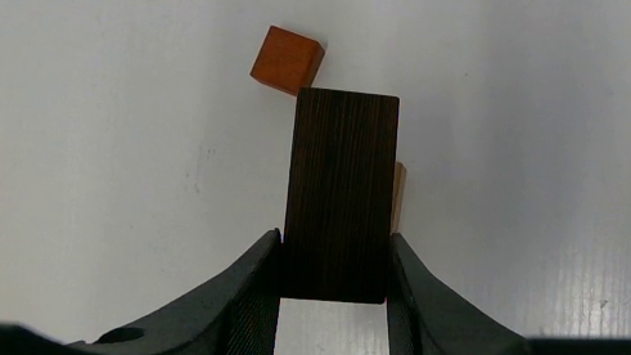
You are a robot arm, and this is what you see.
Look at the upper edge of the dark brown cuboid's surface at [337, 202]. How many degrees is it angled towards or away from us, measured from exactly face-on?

Away from us by 4 degrees

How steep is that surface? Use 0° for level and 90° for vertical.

12 degrees

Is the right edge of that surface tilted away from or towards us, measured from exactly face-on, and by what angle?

Towards us by 1 degree

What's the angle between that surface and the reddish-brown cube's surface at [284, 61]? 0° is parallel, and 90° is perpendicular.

10 degrees

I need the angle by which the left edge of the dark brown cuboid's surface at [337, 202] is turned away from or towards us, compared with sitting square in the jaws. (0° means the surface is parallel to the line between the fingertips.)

Towards us by 2 degrees

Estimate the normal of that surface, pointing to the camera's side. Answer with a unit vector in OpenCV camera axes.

(-0.05, -0.13, -0.99)

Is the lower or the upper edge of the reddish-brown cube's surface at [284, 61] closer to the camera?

The lower edge

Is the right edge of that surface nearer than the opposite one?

Yes

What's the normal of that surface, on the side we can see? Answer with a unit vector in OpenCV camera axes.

(-0.23, -0.11, -0.97)

